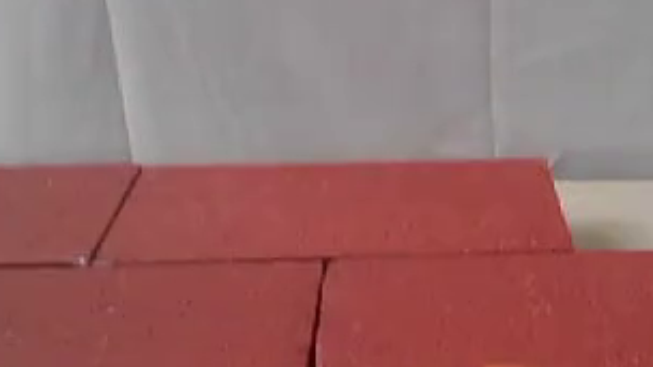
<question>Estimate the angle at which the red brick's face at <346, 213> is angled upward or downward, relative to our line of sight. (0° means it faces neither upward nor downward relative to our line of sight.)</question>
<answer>up by 63 degrees</answer>
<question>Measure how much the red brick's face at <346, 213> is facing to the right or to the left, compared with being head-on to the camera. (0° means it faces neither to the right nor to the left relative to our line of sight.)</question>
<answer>left by 5 degrees</answer>
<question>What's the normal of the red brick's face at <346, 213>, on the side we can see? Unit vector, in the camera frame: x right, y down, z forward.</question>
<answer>x=-0.05, y=-0.91, z=-0.42</answer>
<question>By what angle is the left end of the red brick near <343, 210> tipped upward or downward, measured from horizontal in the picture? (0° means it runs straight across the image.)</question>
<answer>down by 2 degrees</answer>
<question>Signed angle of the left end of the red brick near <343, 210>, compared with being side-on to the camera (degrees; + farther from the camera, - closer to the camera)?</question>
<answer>1</answer>
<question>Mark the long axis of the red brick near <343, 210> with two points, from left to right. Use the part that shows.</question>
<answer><101, 220> and <568, 201></answer>
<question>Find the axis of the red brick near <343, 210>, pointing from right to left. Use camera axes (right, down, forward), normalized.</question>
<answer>x=-1.00, y=0.04, z=0.04</answer>
